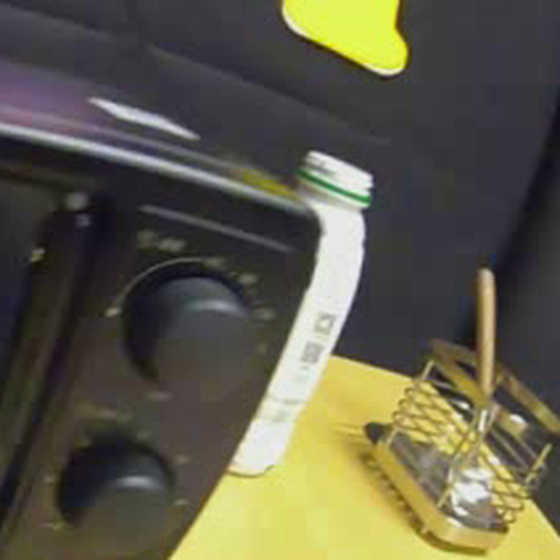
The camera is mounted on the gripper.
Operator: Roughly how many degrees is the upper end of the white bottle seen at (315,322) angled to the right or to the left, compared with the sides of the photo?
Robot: 18° to the right
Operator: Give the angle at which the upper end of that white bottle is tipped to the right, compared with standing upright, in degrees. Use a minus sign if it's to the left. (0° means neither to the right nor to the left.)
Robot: -6
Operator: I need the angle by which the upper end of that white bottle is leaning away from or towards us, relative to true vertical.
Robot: 5° away from us
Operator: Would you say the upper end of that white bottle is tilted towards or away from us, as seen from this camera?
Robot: towards us
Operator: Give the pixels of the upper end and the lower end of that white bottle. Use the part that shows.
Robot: (358,163) and (253,479)
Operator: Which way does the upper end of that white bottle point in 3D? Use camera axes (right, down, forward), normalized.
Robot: x=0.31, y=-0.94, z=-0.16
